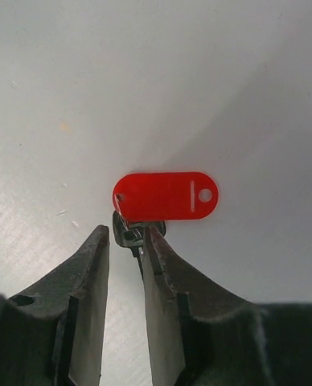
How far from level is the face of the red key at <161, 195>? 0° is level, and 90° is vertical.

5 degrees

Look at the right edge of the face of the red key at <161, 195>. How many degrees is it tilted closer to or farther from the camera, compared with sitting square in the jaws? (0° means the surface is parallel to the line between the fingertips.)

Closer to the camera by 3 degrees

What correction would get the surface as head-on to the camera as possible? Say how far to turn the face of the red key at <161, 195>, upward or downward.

Turn it upward by 1 degree

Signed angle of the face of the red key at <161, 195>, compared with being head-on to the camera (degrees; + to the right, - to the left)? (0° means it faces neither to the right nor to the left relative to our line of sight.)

3

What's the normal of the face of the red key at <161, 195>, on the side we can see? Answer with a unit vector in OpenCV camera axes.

(0.03, 0.02, -1.00)

